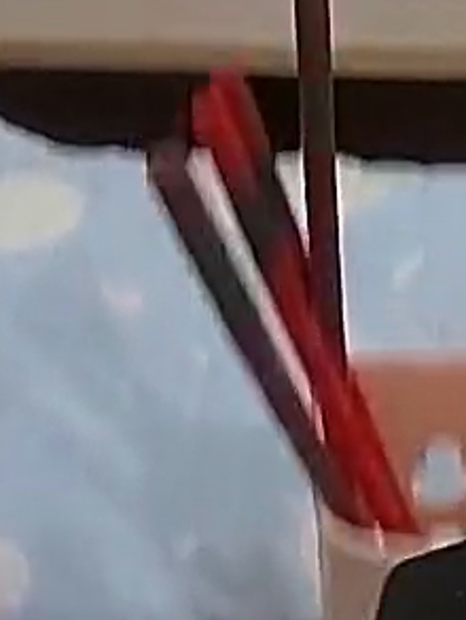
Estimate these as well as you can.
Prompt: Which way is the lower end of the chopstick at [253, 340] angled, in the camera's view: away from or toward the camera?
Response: away

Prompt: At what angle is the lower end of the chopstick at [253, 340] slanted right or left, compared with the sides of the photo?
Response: right by 27°

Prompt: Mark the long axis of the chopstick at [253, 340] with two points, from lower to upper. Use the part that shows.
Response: [355, 533] and [157, 143]

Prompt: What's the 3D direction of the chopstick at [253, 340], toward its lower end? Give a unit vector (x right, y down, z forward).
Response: (0.34, 0.68, 0.65)

